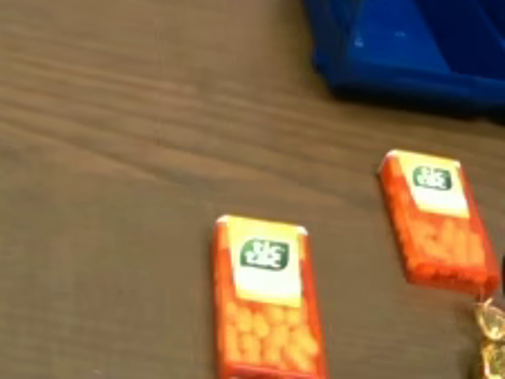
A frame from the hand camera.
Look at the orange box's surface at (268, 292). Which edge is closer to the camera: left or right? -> Left.
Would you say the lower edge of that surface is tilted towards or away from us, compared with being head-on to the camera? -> Towards.
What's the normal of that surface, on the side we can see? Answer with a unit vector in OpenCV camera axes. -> x=0.21, y=-0.61, z=-0.76
